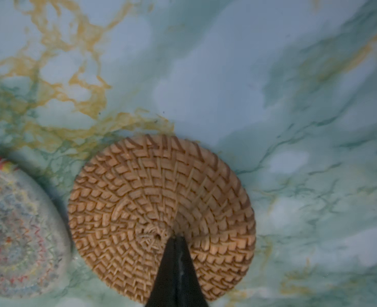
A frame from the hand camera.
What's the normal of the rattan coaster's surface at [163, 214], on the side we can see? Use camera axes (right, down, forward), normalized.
[-0.03, 0.27, -0.96]
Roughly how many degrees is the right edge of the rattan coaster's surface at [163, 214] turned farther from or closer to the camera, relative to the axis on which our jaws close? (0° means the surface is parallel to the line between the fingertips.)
closer by 7°
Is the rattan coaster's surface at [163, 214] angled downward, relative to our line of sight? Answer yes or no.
yes
